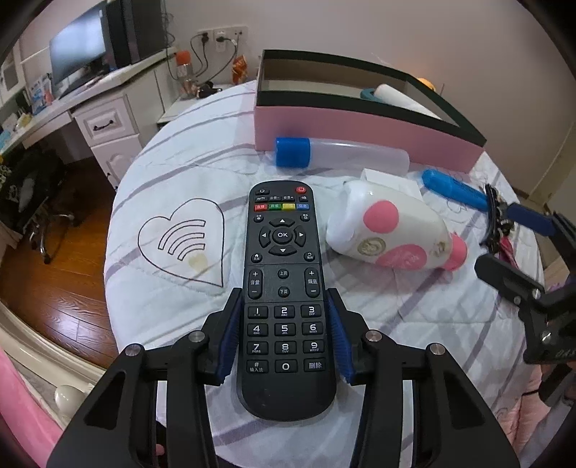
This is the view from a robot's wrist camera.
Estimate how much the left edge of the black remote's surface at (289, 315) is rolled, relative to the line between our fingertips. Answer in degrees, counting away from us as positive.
2
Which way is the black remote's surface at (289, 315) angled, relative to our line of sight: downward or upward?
Up.
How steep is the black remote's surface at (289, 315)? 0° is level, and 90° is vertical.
4 deg.
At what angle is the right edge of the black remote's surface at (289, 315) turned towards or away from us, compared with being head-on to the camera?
1 deg away.
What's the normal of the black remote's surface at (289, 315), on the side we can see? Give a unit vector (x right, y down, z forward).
(0.01, -0.55, -0.84)
